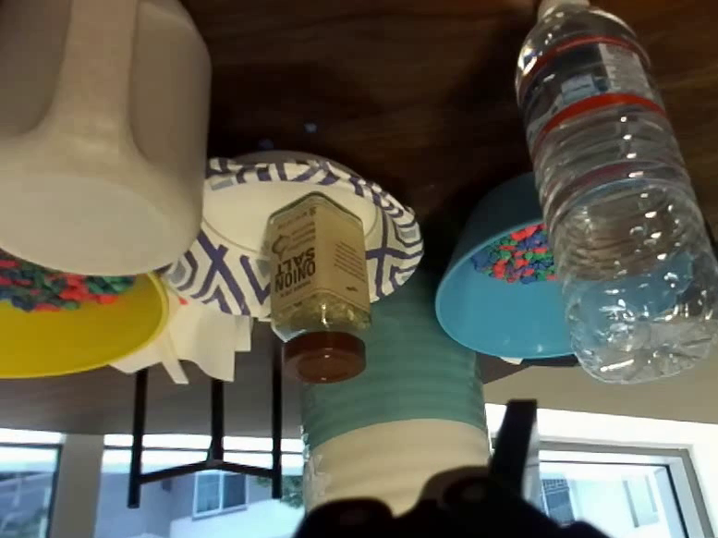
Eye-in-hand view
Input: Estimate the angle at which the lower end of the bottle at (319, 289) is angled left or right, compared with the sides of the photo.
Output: Right by 2 degrees
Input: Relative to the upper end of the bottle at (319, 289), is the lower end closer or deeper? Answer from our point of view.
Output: Closer
